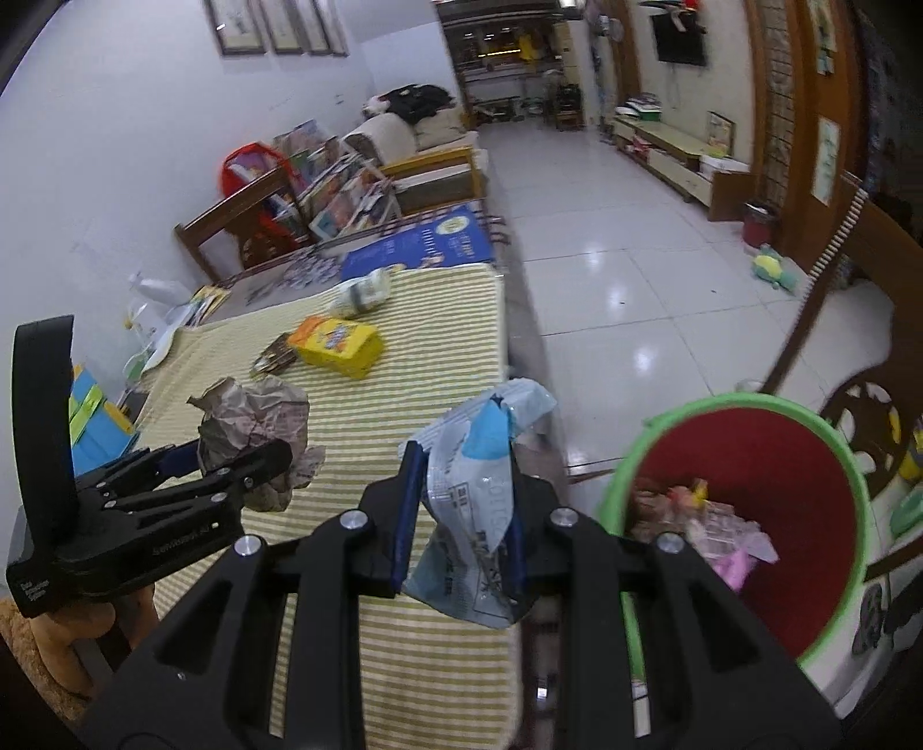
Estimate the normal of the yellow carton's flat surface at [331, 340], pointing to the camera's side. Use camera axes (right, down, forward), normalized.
(-0.26, -0.61, -0.75)
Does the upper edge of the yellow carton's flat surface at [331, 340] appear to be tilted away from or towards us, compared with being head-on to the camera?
away from us
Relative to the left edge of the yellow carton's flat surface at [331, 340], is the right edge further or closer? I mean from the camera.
closer
